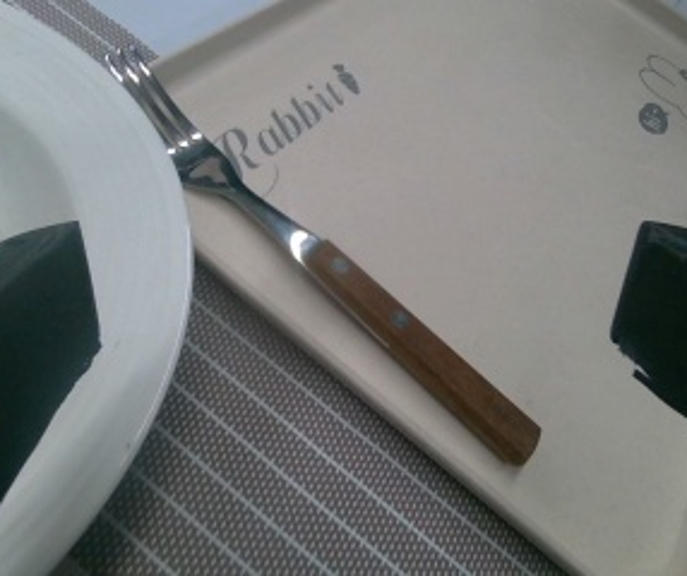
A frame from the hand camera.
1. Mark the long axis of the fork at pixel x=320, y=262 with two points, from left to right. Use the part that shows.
x=99, y=64 and x=533, y=453
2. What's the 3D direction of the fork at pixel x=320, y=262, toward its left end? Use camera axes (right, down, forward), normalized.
[-0.73, -0.66, 0.20]
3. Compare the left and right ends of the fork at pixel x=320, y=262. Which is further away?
left
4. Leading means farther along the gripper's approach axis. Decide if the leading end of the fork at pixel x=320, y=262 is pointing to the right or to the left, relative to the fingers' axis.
left
